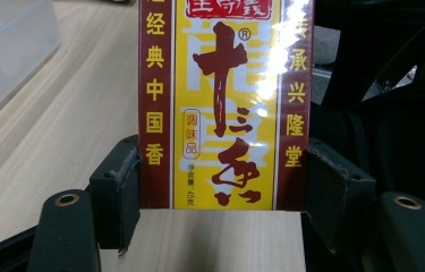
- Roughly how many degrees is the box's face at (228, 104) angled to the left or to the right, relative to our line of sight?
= right by 7 degrees
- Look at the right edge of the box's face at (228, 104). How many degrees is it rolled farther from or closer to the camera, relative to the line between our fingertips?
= 0 degrees
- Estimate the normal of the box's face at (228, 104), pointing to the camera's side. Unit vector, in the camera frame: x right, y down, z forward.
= (0.06, 0.07, -1.00)
